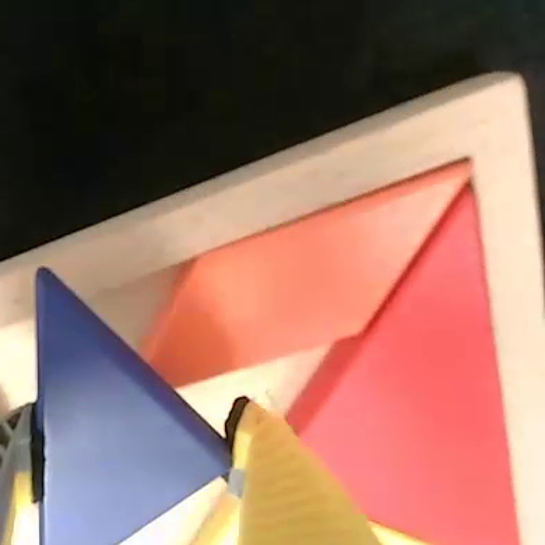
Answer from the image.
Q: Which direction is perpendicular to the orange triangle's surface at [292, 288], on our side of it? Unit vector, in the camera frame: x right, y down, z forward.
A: (0.25, 0.36, -0.90)
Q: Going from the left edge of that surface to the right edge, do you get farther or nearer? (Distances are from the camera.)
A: Farther
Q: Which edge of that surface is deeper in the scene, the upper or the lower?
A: The lower edge
